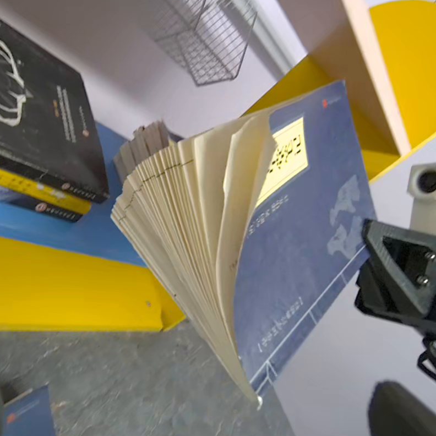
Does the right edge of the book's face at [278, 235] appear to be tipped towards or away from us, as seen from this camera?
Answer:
Away from us.
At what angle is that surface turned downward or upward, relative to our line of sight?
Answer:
3° upward.
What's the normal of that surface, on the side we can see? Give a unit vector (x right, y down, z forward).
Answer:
[0.73, -0.05, -0.68]
